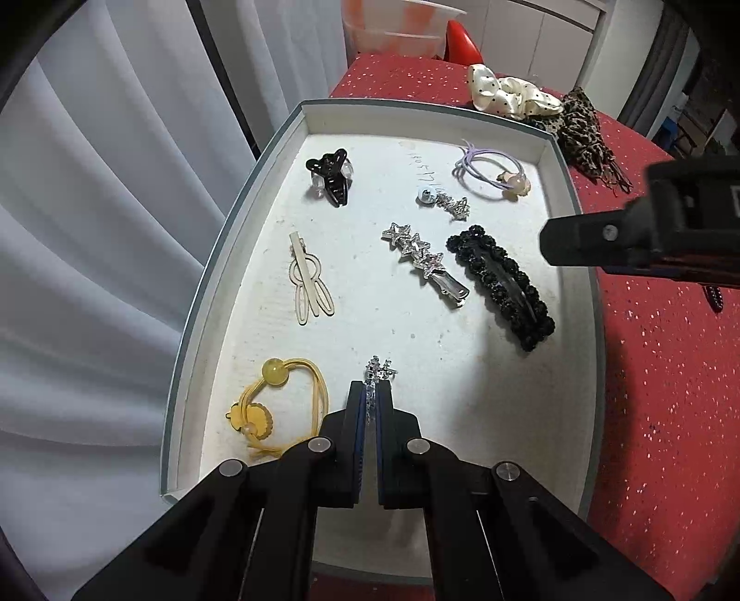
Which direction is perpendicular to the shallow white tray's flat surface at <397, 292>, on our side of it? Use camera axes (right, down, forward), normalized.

(-0.06, -0.37, -0.93)

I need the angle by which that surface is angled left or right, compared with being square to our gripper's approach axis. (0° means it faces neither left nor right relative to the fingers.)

left by 5 degrees

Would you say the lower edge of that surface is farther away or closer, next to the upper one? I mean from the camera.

closer

